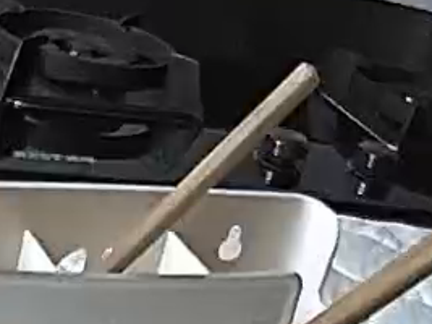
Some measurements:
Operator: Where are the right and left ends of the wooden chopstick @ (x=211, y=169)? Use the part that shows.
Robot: (x=315, y=69) and (x=107, y=270)
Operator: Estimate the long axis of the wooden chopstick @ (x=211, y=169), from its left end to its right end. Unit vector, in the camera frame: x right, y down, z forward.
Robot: (0.69, -0.67, -0.26)
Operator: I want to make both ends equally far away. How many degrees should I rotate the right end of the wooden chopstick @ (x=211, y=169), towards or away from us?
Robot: Turn it away from us by 16°.
